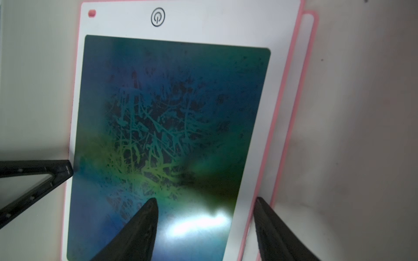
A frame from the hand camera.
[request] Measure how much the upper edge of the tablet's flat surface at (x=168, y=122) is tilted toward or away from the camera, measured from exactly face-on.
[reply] 1 degree toward the camera
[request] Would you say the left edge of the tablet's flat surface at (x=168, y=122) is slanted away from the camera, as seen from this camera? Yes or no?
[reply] Yes
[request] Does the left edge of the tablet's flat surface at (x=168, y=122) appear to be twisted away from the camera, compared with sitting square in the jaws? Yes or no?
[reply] Yes
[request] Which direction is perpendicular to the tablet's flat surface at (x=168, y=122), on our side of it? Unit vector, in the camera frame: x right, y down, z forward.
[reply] x=-0.33, y=0.06, z=-0.94
